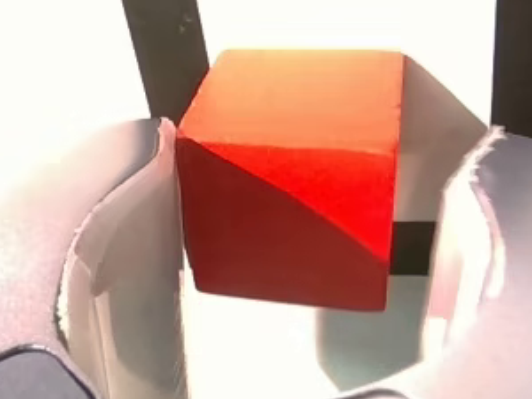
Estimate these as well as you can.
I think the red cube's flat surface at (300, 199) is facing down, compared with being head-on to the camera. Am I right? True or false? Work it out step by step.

Normal (right, down, forward): [-0.16, 0.47, -0.87]
Result: True

